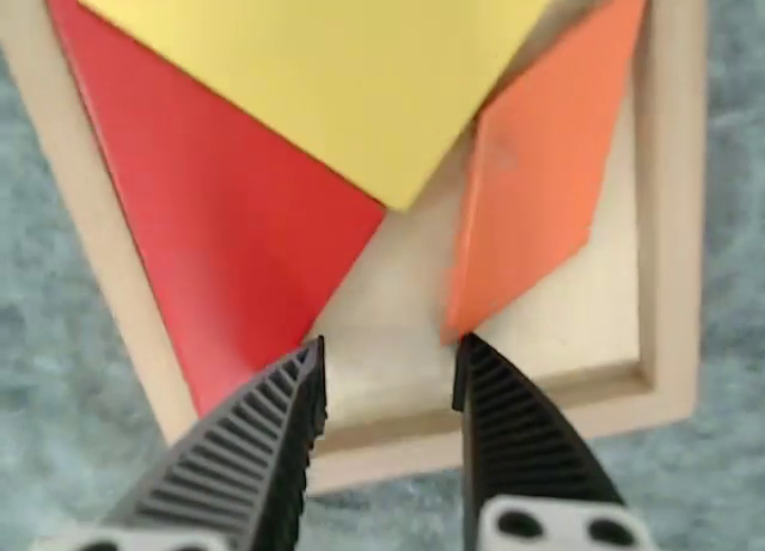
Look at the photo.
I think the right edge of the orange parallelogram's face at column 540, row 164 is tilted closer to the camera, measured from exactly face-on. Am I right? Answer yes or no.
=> no
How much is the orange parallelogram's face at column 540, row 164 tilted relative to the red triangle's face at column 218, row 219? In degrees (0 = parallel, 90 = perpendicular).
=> 5 deg
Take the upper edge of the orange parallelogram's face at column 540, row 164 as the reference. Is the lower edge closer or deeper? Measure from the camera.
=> deeper
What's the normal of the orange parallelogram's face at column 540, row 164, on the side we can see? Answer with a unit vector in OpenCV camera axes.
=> (0.12, 0.44, -0.89)
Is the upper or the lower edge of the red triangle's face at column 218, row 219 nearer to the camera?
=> upper
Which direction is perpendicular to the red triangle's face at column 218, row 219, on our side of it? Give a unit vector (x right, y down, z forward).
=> (0.06, 0.38, -0.92)
